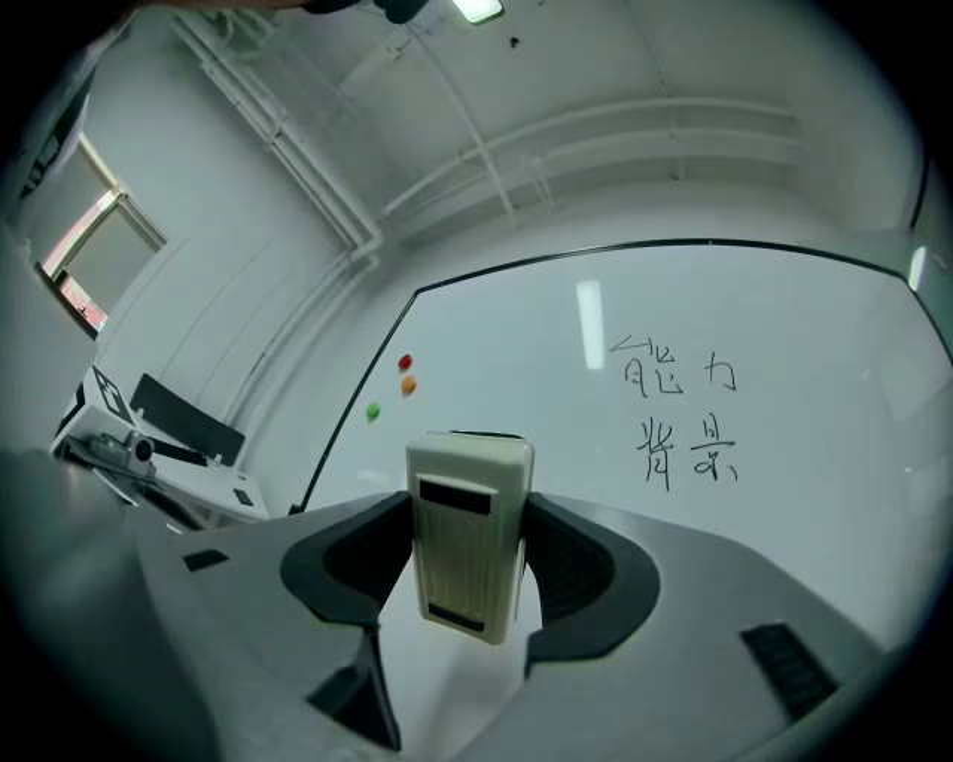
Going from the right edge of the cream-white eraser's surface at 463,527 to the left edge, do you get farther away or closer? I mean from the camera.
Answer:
farther away
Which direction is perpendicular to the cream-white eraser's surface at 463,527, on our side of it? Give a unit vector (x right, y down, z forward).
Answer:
(-0.31, -0.05, -0.95)
